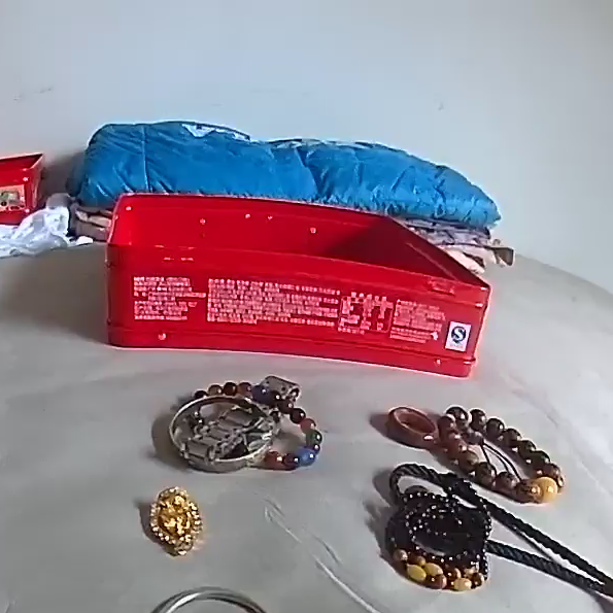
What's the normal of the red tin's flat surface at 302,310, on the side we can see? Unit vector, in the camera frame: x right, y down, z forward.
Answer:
[0.20, 0.29, -0.94]
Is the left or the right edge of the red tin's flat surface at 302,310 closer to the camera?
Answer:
The left edge
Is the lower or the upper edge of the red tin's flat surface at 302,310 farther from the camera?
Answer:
The lower edge
